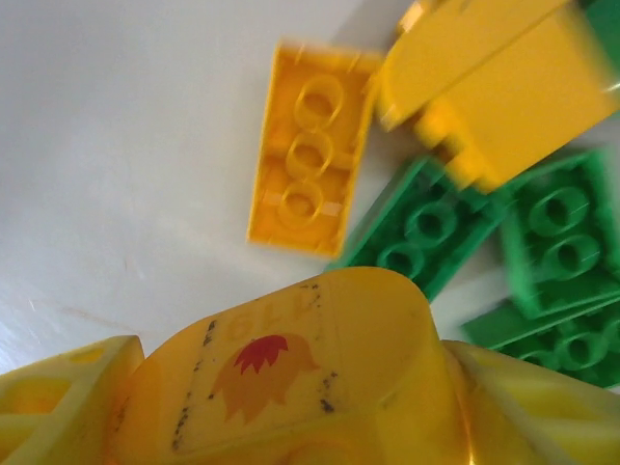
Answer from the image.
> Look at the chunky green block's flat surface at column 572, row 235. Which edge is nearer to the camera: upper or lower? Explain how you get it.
Normal (right, down, forward): [-0.04, 0.24, -0.97]
Result: the upper edge
